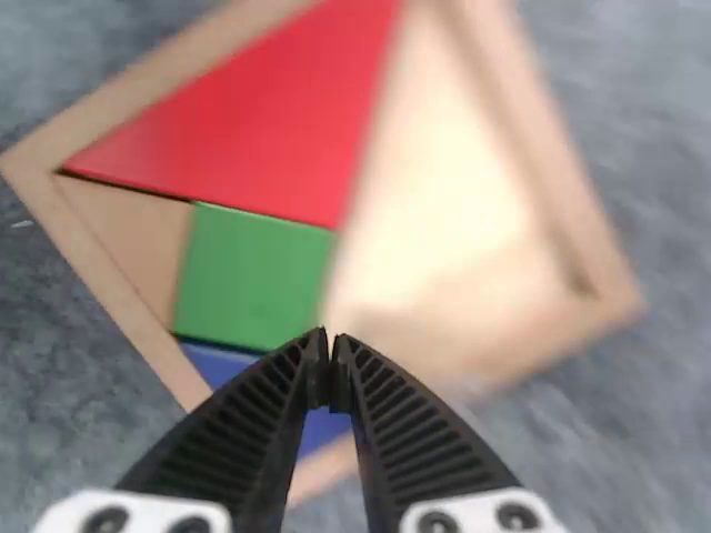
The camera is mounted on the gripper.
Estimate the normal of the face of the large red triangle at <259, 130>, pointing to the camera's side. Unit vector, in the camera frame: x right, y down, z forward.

[0.06, 0.22, -0.97]

